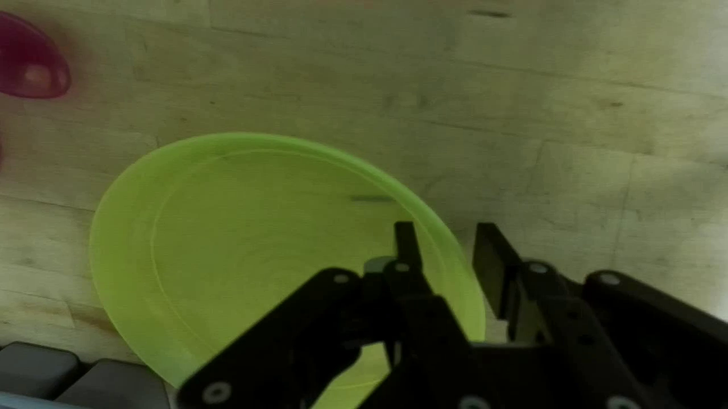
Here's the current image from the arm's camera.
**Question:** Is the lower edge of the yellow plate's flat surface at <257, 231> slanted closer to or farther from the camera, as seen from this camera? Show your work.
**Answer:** Normal (right, down, forward): (-0.15, 0.51, -0.85)
Result: farther from the camera

